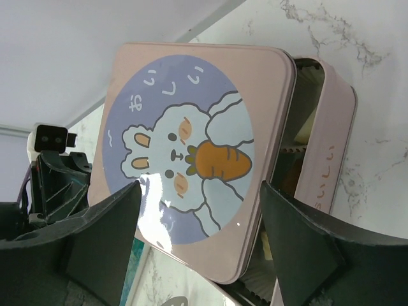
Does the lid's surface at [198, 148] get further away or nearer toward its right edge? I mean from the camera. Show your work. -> Normal (right, down, forward): x=-0.52, y=0.02, z=-0.85
Result: nearer
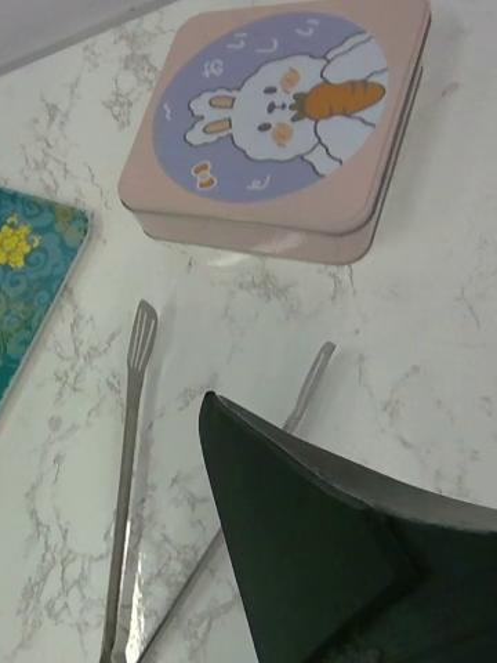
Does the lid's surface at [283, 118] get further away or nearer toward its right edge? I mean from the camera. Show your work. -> Normal (right, down, forward): x=-0.17, y=-0.31, z=-0.94
Result: nearer
